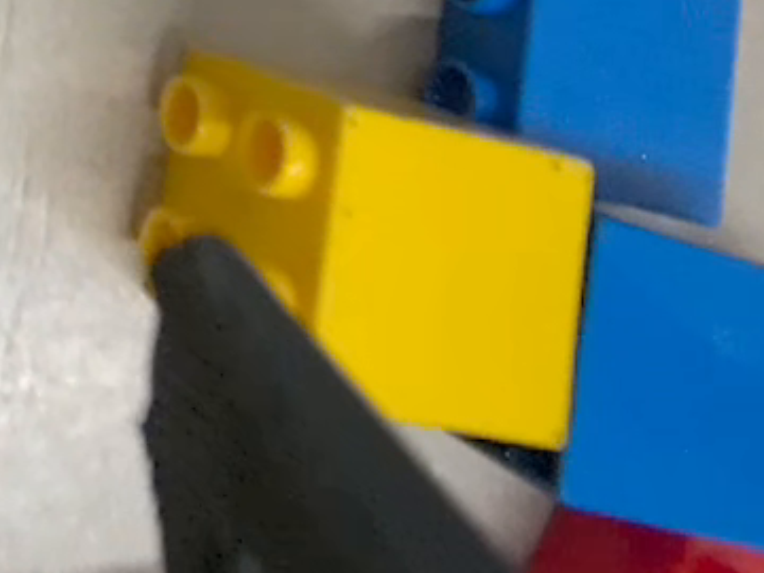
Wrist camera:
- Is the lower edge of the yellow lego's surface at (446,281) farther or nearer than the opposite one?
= Farther
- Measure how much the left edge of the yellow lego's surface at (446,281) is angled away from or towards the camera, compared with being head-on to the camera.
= Towards the camera by 44 degrees
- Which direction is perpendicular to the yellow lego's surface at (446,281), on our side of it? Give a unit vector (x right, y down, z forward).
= (0.65, 0.25, -0.72)
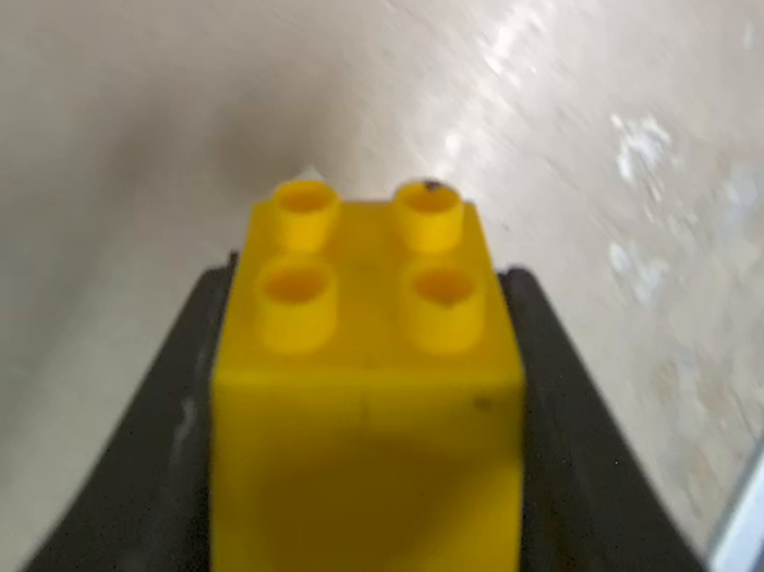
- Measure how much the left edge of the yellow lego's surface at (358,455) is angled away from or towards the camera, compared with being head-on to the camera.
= Towards the camera by 3 degrees
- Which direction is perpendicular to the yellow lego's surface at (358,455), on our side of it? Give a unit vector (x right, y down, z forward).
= (0.06, 0.55, -0.84)
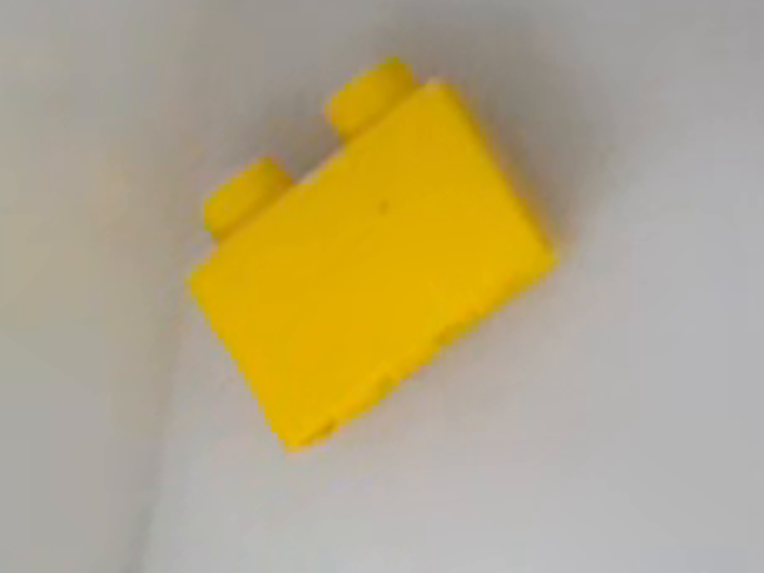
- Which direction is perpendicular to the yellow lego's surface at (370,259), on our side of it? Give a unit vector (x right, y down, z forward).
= (-0.24, 0.09, -0.97)
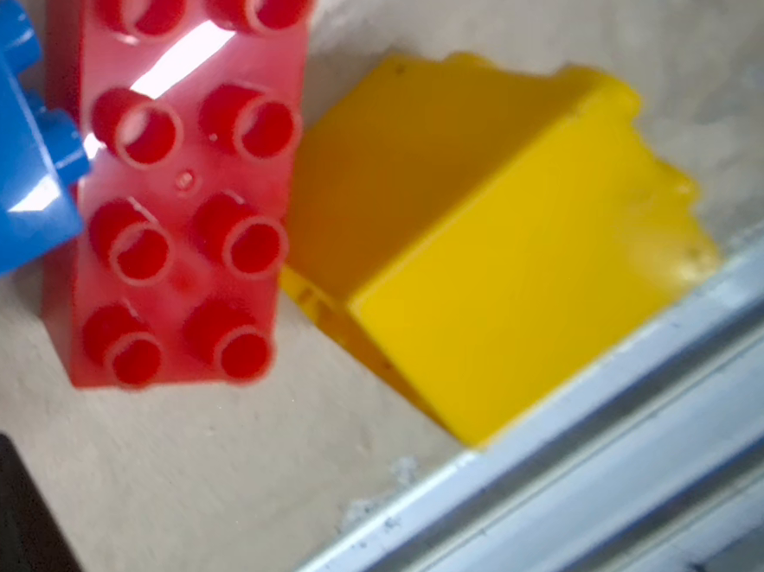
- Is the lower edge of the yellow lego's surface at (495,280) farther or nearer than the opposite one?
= Farther
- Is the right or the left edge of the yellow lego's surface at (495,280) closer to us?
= The left edge
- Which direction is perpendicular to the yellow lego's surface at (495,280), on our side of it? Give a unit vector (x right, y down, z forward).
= (0.61, 0.42, -0.67)
